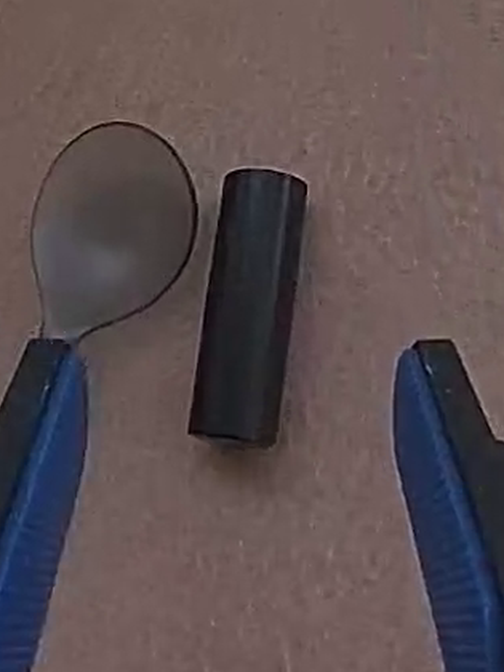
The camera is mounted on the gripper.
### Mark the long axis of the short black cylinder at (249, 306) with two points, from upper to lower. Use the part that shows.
(267, 169) and (230, 443)

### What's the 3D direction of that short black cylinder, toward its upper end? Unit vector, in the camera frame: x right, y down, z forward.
x=0.13, y=-0.98, z=0.13

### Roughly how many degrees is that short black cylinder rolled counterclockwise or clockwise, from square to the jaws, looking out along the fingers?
9° clockwise.

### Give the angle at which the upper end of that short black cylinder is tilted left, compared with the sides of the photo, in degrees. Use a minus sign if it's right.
-8

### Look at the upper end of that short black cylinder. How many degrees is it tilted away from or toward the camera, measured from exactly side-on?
9° away.

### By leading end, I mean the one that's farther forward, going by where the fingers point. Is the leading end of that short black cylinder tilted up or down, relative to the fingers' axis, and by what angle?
55° up.

